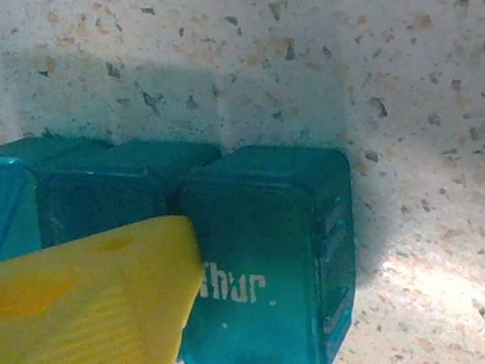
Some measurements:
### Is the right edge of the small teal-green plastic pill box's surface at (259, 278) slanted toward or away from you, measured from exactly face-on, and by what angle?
Toward by 28°

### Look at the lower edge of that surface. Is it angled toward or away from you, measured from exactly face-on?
Away

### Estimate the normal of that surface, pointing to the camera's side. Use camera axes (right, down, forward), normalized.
[-0.45, 0.36, -0.82]

